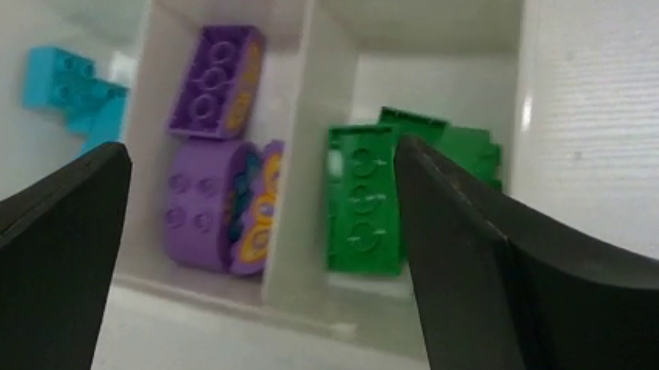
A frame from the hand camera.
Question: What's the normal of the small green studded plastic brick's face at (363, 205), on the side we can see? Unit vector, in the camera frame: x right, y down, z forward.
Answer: (-0.42, -0.13, -0.90)

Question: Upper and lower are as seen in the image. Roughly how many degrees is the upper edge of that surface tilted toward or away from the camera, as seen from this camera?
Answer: 6 degrees away from the camera

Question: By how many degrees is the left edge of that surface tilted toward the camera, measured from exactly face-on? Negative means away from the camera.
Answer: -22

